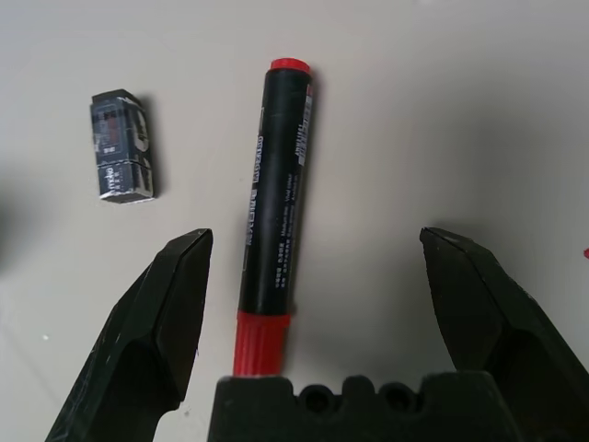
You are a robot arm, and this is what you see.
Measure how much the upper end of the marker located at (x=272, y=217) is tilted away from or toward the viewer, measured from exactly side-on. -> 3° away.
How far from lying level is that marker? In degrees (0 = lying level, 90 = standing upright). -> 0°.
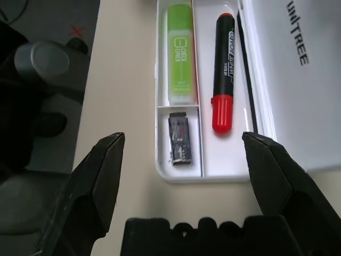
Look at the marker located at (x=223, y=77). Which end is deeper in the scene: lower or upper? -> Upper.
